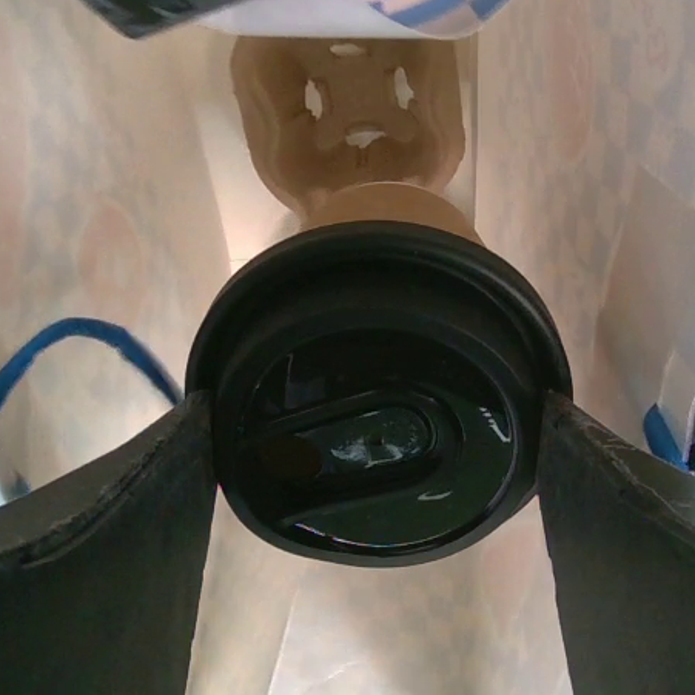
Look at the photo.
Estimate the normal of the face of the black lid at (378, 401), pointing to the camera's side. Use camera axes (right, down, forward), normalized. [-0.09, 0.35, -0.93]
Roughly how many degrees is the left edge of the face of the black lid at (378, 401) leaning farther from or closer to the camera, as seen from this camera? 3° farther
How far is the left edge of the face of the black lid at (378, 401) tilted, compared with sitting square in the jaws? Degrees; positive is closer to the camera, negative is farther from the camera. -2
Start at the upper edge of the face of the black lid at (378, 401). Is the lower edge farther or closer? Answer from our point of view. Farther
